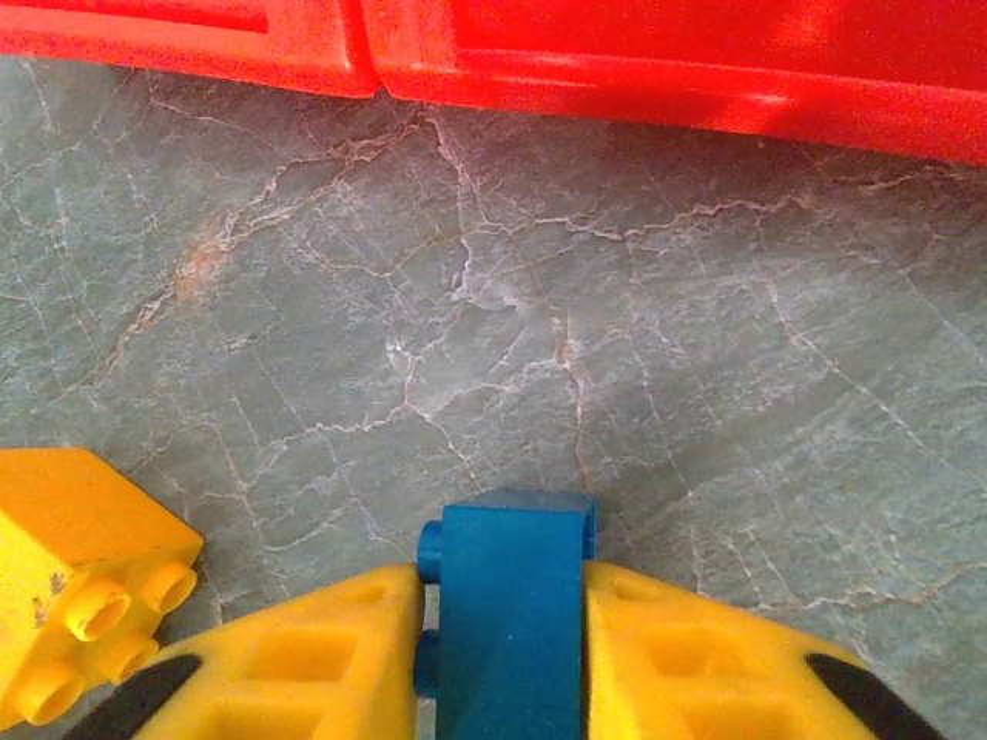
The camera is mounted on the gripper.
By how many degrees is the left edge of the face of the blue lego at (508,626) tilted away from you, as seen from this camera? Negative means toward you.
9

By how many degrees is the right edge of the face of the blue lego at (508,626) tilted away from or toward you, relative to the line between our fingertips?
Toward me by 9°.

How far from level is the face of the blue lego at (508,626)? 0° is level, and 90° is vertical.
4°.

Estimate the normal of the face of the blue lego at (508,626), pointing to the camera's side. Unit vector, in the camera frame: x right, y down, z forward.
x=-0.17, y=-0.09, z=-0.98

